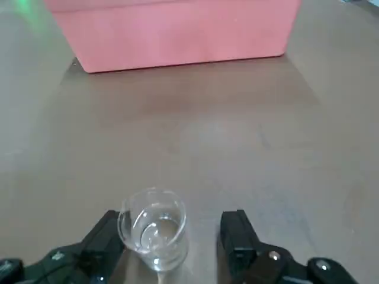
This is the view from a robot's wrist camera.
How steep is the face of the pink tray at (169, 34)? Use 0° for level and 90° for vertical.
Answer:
84 degrees
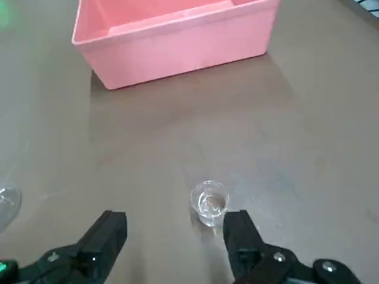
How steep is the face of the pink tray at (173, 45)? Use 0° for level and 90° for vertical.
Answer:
85 degrees
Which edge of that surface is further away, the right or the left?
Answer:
Right
